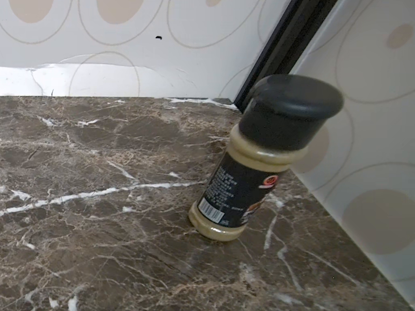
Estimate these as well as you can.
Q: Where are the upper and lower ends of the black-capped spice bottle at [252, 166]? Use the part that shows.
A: [309, 77] and [206, 236]
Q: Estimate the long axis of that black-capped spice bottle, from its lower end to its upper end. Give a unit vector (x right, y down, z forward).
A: x=0.33, y=-0.80, z=-0.50
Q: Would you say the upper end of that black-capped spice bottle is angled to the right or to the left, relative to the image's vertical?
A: right
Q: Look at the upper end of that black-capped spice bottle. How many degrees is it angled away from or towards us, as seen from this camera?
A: towards by 31 deg
